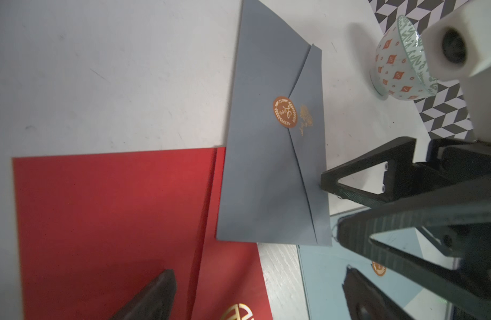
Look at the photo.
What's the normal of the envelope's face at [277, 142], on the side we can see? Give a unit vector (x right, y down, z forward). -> x=0.46, y=-0.27, z=-0.85
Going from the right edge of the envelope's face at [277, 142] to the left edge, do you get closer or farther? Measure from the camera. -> Closer.
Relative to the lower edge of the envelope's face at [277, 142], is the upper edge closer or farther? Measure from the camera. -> Farther.
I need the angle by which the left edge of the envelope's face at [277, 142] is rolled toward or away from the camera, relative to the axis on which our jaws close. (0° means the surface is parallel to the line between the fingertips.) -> Toward by 29 degrees.
